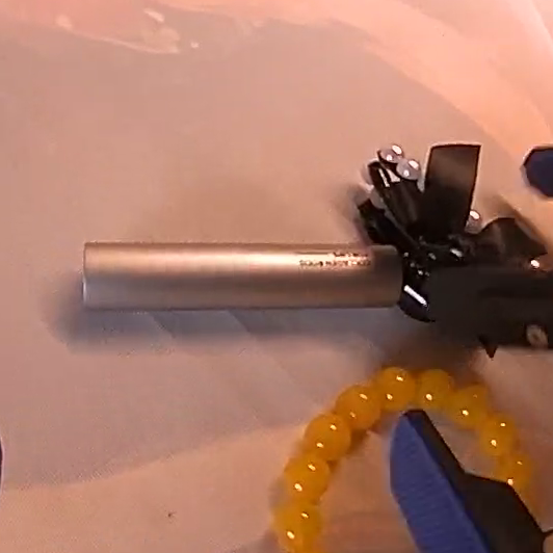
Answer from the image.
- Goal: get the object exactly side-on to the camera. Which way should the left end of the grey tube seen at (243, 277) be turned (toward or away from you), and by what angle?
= turn it 13 deg away from me
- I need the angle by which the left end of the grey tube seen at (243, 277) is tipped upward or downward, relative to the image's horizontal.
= 0 deg
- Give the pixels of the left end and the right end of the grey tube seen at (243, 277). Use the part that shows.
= (83, 276) and (402, 278)
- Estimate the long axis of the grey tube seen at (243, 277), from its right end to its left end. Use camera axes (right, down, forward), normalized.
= (-0.97, -0.01, -0.26)
